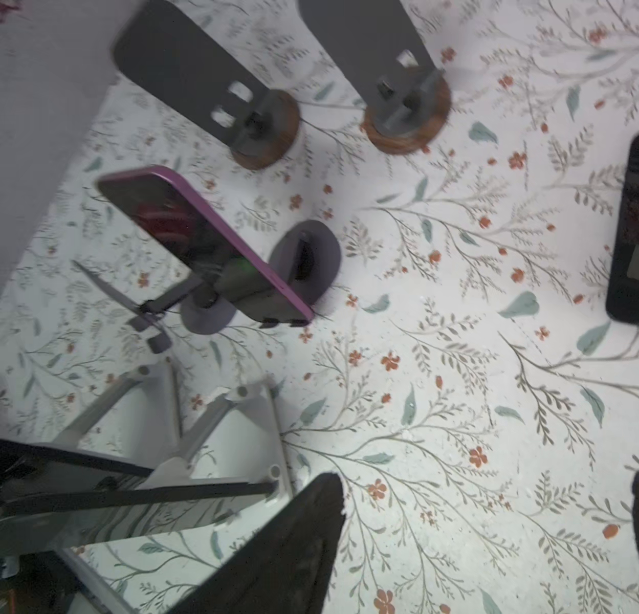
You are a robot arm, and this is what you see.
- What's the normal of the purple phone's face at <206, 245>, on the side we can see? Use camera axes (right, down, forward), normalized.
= [-0.41, 0.79, -0.45]
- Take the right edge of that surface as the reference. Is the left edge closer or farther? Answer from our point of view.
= Farther.
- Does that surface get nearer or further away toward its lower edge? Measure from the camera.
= Further away.
